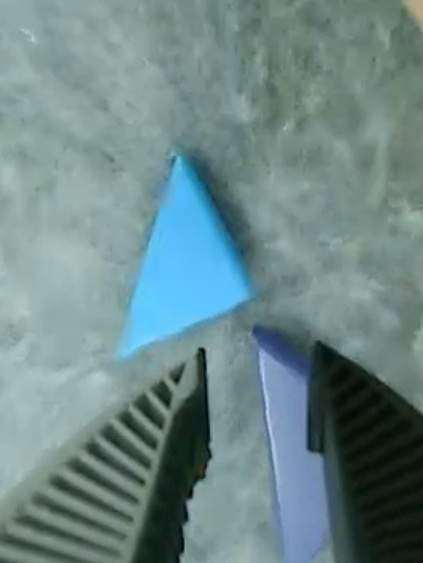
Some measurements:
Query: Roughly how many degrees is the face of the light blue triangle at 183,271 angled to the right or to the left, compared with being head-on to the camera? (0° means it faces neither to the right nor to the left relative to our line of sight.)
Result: Left by 12°.
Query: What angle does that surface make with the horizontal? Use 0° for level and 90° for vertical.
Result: 4°.
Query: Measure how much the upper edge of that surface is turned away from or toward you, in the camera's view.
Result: Toward by 17°.
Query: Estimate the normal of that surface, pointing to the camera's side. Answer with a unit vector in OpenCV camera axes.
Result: x=-0.17, y=0.29, z=-0.94
